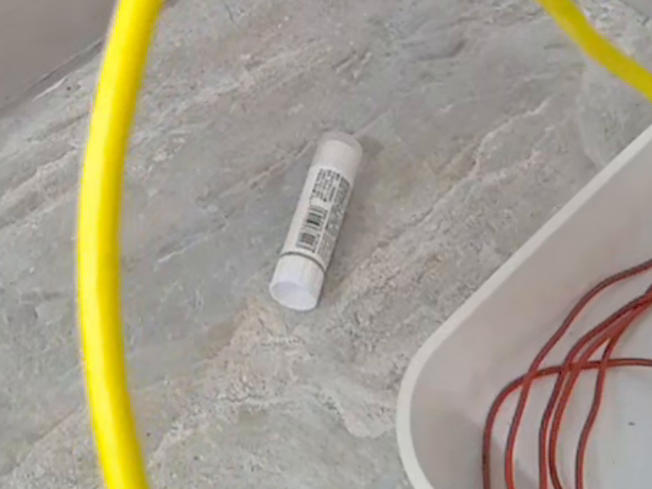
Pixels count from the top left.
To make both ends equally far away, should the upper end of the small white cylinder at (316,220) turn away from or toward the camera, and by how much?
Turn it 33° toward the camera

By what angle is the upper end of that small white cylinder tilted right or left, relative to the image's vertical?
18° right

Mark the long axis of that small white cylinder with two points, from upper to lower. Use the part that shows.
(344,134) and (288,308)

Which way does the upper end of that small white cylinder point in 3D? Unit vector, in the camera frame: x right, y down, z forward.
[0.27, -0.81, 0.52]

